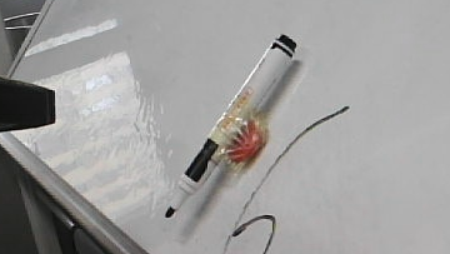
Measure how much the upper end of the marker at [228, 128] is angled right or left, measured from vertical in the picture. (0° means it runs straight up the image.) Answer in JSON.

{"direction": "right", "degrees": 35}

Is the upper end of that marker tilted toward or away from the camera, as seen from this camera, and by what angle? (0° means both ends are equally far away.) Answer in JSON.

{"direction": "toward", "degrees": 1}

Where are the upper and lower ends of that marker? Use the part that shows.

[291, 39] and [166, 216]

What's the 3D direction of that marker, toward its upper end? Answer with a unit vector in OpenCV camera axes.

(0.58, -0.81, -0.02)

